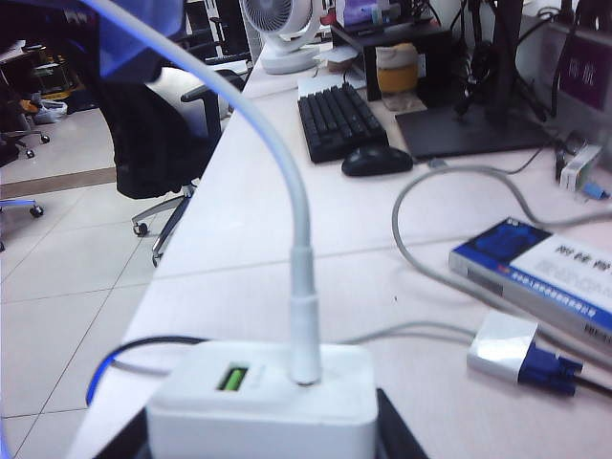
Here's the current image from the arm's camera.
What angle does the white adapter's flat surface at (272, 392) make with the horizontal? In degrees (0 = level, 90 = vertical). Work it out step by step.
Normal (right, down, forward): (0.00, -0.96, -0.29)
Up: (-0.17, -0.84, -0.51)
Result: 17 degrees.
